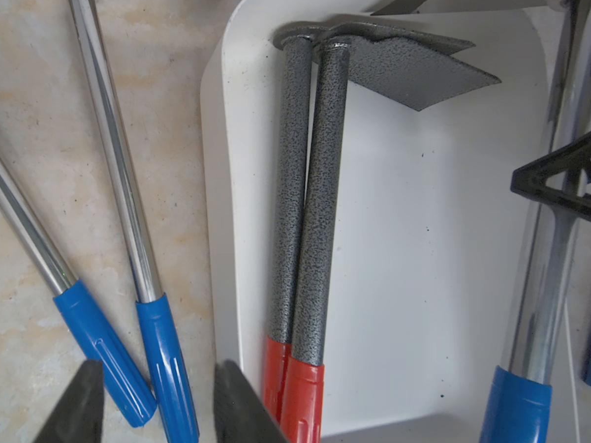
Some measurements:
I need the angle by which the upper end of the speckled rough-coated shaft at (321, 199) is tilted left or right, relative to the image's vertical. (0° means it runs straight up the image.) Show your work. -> Ends: upper (336, 37); lower (305, 362)
Result: 5 degrees right
